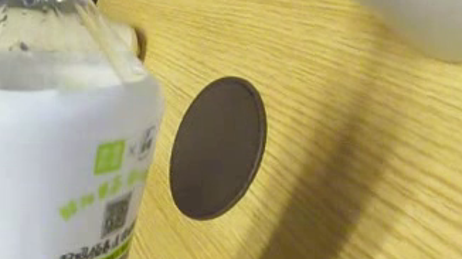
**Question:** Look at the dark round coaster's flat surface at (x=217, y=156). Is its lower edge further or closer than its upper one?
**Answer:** Closer

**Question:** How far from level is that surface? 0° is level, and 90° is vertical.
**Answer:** 2 degrees

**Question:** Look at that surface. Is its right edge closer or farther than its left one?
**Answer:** Closer

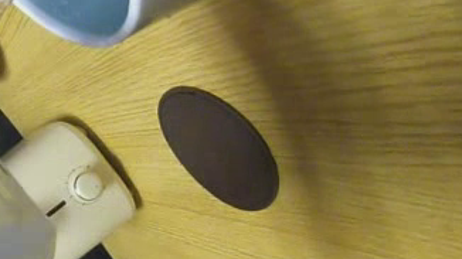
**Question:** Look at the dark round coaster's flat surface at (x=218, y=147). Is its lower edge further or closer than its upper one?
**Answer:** Further

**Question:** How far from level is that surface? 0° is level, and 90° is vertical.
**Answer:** 2 degrees

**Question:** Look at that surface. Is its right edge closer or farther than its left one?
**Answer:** Closer

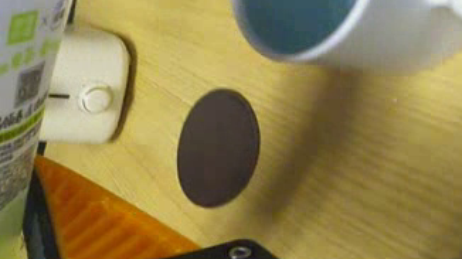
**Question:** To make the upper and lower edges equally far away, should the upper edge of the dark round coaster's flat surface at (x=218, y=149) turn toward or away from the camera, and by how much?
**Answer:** Turn it away from the camera by 3 degrees

